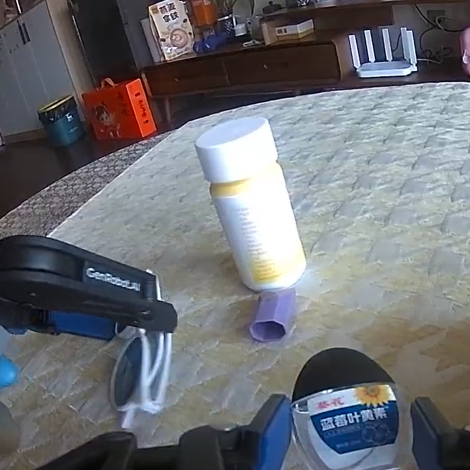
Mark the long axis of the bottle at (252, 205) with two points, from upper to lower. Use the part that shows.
(227, 121) and (278, 290)
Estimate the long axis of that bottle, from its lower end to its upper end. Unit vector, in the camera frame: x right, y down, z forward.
x=-0.29, y=-0.83, z=-0.47
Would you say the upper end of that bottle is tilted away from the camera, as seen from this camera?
No
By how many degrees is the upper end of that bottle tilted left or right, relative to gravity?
Right by 1 deg
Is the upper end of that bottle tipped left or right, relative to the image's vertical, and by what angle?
Left by 17 deg
